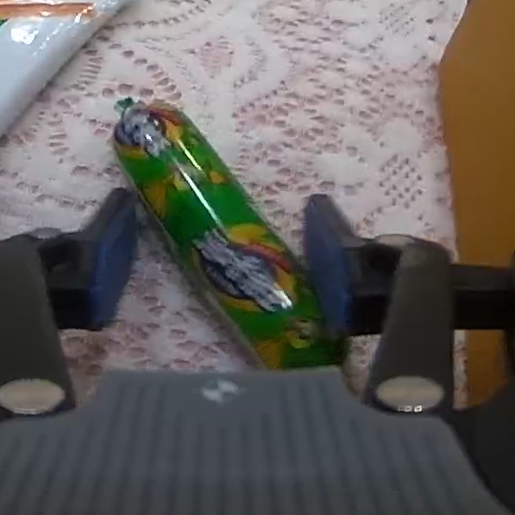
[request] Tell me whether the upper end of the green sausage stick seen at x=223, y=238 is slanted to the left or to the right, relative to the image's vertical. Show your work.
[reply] Ends: upper x=128, y=97; lower x=321, y=376
Result: to the left
